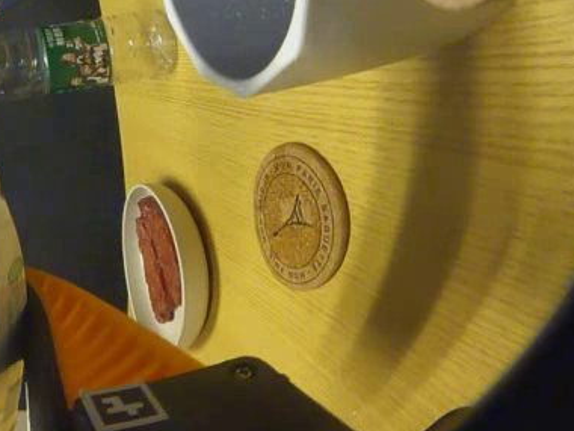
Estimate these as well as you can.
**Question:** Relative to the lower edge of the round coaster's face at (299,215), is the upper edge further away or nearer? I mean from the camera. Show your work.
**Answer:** Normal (right, down, forward): (-0.80, 0.20, -0.56)
Result: Nearer

